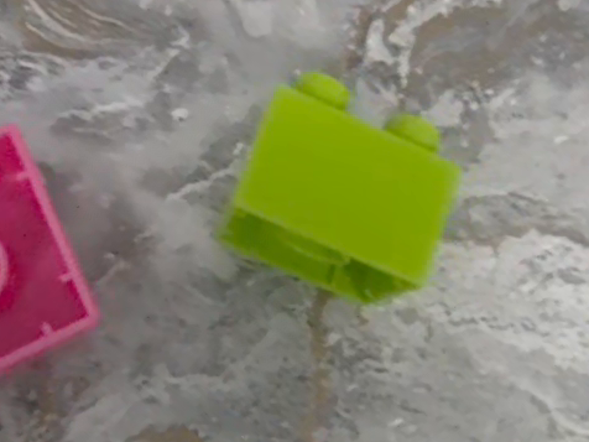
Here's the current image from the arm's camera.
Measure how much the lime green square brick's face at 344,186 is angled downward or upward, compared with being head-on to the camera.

13° upward

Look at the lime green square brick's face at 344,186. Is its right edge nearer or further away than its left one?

Further away

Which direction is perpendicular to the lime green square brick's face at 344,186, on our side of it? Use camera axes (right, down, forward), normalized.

(0.18, -0.18, -0.97)

